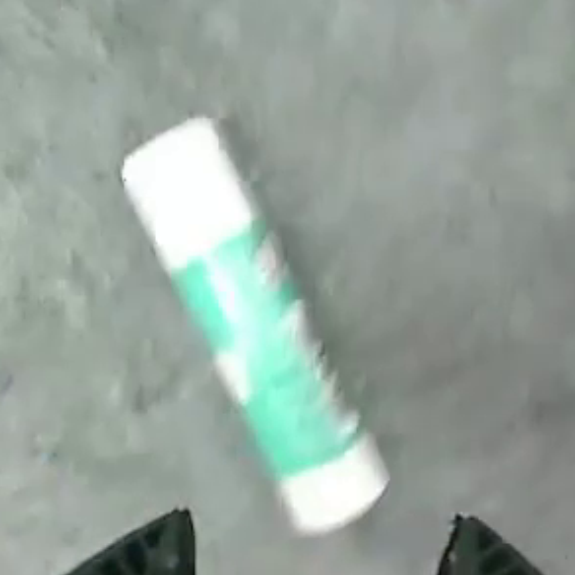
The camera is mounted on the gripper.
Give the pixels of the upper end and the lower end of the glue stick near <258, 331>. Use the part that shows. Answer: <166, 131> and <347, 524>
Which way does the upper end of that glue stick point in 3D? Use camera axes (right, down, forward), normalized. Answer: x=-0.41, y=-0.91, z=-0.03
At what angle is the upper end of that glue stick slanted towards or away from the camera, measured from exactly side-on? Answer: 4 degrees towards
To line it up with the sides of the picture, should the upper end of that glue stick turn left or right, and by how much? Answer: turn it 25 degrees right
